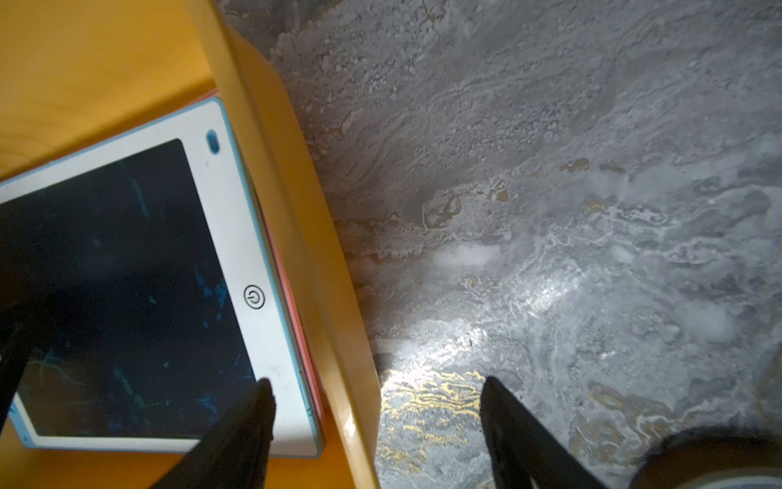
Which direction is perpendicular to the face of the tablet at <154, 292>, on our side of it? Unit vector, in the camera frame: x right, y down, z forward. [-0.20, 0.22, -0.95]
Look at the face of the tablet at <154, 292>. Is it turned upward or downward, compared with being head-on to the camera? down
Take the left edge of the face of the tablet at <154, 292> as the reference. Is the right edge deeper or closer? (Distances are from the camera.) closer
